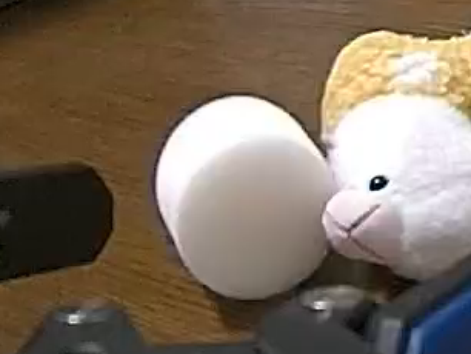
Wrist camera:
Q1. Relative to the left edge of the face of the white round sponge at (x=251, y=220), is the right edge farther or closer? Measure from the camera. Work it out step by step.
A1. Normal (right, down, forward): x=0.19, y=0.34, z=-0.92
Result: Farther

